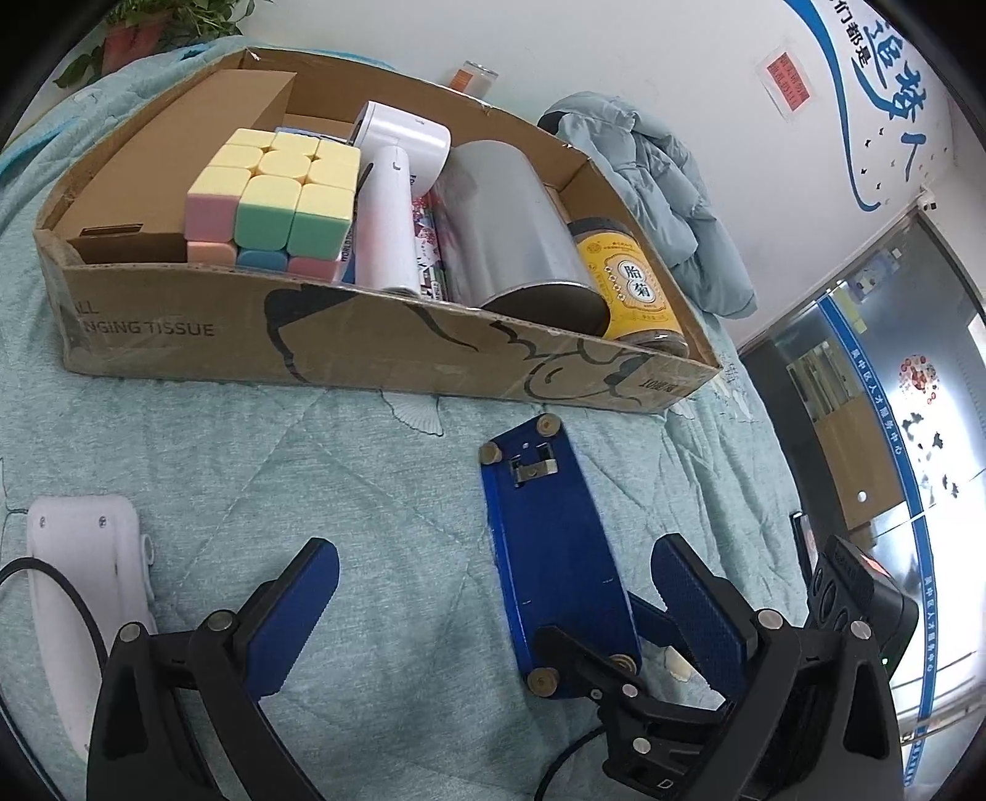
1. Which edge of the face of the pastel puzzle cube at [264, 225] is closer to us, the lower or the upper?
the upper edge
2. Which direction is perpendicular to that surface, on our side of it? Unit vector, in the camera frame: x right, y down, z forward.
x=0.21, y=0.85, z=-0.48
